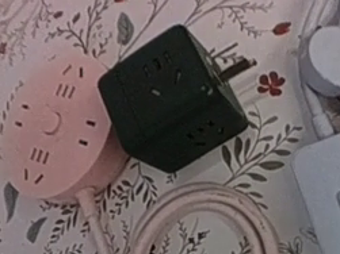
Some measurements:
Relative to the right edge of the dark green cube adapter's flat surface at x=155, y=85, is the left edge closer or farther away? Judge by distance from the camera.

Farther away

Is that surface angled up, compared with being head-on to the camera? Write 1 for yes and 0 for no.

1

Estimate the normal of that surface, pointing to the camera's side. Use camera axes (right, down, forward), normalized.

x=-0.43, y=-0.30, z=-0.85

